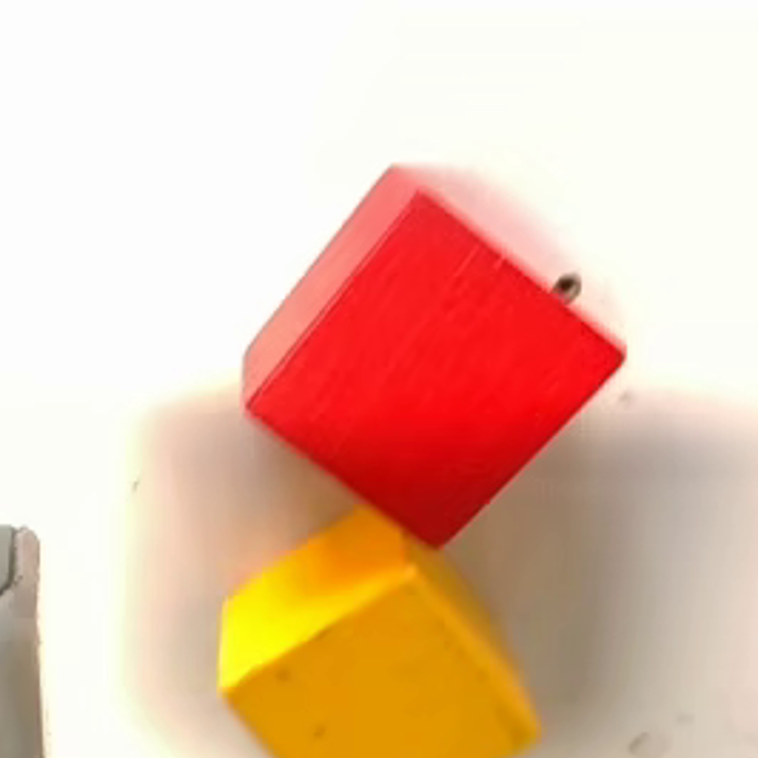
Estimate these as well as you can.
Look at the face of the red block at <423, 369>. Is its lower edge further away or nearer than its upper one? Further away
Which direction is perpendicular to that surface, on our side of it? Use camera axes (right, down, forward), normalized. x=0.10, y=0.26, z=-0.96
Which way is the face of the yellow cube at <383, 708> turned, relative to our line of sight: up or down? Down
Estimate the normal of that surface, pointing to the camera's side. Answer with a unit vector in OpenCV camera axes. x=0.10, y=0.23, z=-0.97
